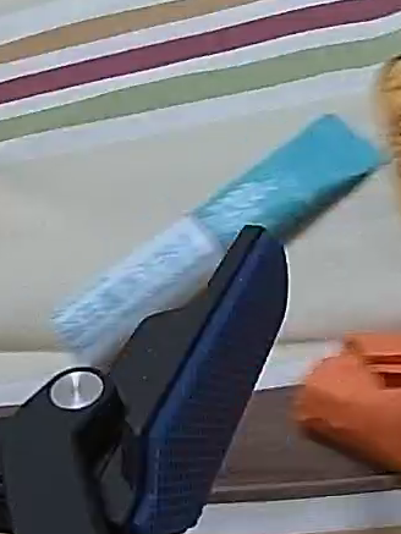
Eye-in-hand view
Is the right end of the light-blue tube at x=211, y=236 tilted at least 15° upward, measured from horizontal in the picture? Yes
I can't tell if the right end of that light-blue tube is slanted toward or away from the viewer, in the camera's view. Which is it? Away
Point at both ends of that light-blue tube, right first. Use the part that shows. x=363, y=128 and x=62, y=342
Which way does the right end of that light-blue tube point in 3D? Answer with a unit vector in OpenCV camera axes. (0.80, -0.58, 0.14)
